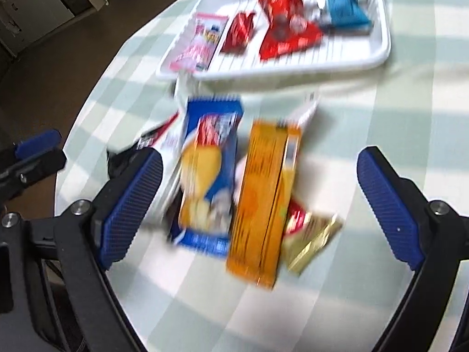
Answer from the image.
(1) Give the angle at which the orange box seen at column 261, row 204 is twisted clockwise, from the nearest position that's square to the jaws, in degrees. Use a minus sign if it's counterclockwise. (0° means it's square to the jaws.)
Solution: 10
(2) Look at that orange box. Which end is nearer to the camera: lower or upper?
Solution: Upper.
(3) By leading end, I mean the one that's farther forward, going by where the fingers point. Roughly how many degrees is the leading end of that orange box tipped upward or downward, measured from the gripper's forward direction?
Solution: Up by 59 degrees.
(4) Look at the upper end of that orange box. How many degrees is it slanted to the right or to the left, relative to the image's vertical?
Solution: Right by 9 degrees.
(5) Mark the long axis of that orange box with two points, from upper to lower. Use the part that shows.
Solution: column 274, row 120 and column 247, row 286
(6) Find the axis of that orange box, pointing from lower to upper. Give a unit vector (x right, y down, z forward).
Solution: [0.16, -0.98, -0.09]
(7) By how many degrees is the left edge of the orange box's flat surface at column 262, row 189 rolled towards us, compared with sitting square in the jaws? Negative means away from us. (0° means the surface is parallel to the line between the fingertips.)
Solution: -23
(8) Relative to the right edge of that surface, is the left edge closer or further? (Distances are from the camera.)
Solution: Further.
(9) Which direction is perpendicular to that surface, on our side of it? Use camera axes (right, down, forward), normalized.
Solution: [-0.47, 0.00, -0.88]
